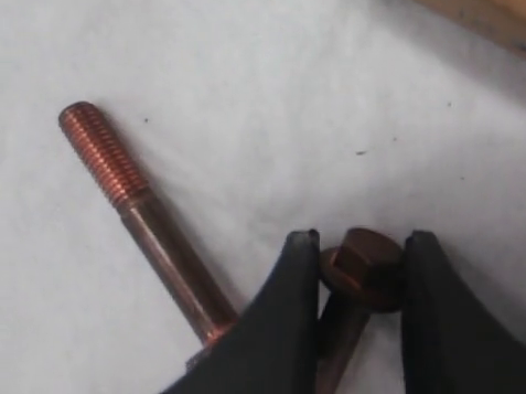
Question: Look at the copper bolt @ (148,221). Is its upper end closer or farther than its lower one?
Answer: farther

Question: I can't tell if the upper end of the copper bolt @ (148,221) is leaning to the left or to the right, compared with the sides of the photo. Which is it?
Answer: left

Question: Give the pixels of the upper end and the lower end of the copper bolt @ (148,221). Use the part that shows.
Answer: (70,105) and (224,335)

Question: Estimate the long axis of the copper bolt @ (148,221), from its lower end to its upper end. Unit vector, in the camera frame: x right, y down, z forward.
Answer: [-0.58, -0.81, 0.08]

